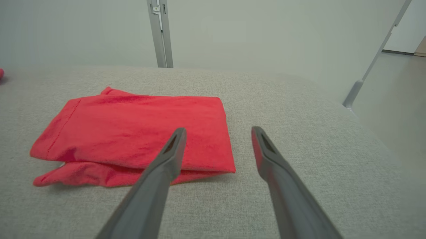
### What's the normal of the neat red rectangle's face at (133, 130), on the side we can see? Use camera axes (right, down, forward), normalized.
(0.10, -0.71, -0.69)

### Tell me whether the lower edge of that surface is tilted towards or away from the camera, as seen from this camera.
towards the camera

